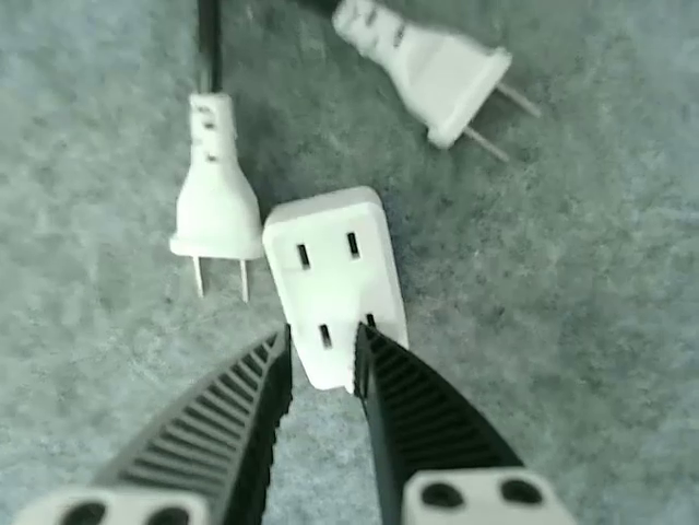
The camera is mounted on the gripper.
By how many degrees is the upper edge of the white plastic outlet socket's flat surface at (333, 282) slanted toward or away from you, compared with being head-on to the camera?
24° toward
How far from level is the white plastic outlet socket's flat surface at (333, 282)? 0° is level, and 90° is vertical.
5°
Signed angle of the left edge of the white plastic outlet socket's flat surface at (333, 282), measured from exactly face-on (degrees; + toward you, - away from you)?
-1
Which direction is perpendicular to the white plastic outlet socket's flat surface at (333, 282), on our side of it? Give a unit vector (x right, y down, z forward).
(0.01, 0.37, -0.93)
